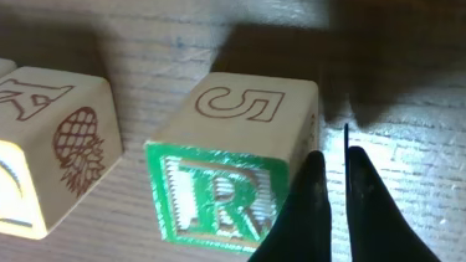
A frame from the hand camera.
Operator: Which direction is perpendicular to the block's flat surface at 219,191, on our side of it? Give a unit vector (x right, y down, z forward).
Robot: x=-0.37, y=0.55, z=-0.75
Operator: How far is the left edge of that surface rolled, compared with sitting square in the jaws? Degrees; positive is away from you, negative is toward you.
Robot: 10
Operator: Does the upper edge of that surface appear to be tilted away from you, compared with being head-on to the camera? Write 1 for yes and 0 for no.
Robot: 0
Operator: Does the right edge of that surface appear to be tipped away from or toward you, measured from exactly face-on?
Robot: toward
